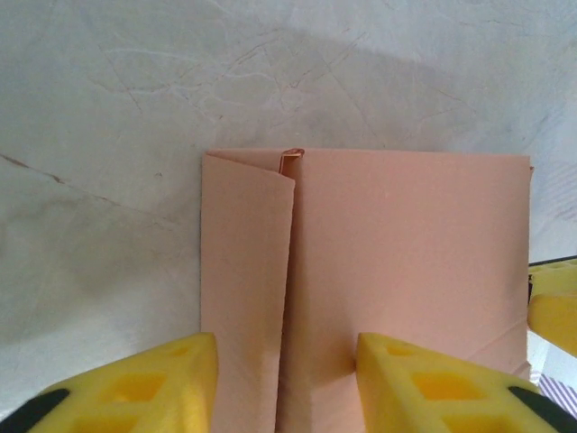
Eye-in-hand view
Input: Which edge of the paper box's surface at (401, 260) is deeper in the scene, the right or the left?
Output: Right
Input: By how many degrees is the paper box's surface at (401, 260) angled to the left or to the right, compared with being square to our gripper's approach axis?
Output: 39 degrees right
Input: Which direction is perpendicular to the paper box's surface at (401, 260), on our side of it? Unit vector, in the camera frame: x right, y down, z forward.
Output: (0.62, 0.06, -0.78)
